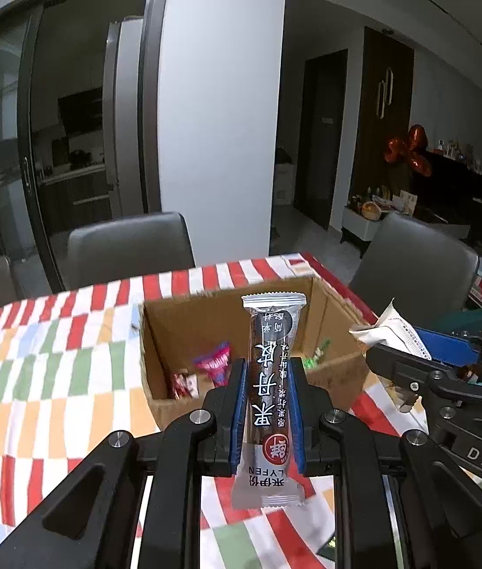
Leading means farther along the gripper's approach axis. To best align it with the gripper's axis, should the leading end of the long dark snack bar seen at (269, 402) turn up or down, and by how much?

turn it down by 49°

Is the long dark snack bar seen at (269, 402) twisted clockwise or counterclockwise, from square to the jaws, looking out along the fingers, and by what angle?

clockwise by 5°

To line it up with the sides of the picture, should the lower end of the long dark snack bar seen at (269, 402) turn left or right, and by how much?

turn it right by 4°

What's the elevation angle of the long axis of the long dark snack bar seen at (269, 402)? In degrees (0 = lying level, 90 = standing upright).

28°

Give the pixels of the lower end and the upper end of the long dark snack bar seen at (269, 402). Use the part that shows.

(261, 510) and (275, 291)

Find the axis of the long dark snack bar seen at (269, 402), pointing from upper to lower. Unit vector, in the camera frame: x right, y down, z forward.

[-0.11, 0.88, -0.47]

